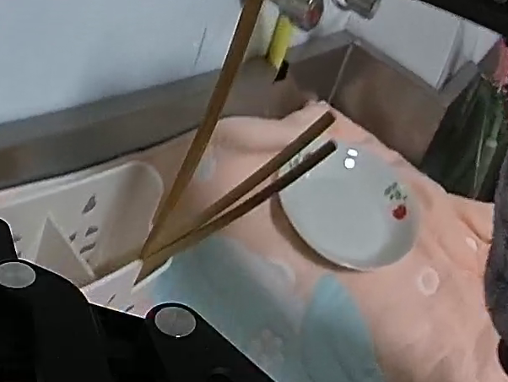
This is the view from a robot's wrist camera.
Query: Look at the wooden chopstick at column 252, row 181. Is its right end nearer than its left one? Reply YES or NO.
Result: YES
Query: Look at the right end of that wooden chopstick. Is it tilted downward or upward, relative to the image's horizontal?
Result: Upward
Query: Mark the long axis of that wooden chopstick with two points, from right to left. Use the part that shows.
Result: column 333, row 112 and column 165, row 243
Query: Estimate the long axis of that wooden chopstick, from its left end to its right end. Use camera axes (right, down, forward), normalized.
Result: x=0.77, y=-0.53, z=-0.34
